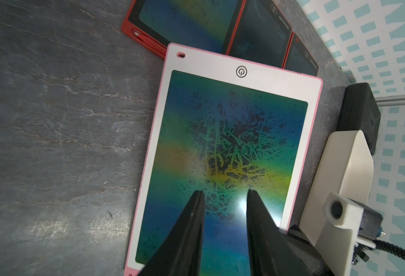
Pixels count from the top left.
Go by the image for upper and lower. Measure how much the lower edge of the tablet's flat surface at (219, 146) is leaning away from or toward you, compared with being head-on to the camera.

Away from me by 6°.

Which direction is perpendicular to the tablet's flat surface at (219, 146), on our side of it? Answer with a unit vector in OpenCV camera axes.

x=-0.13, y=0.05, z=-0.99

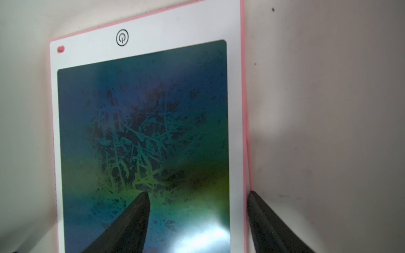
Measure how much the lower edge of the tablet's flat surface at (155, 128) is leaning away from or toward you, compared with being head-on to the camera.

Away from me by 6°.

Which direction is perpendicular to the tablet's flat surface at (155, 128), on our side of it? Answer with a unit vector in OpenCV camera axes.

x=-0.22, y=0.08, z=-0.97

